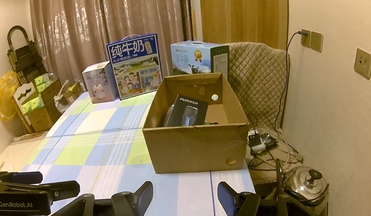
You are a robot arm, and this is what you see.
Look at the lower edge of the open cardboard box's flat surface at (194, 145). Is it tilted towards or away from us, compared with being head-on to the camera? Away.
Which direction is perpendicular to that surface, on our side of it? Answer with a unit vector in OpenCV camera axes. [-0.03, 0.46, -0.89]
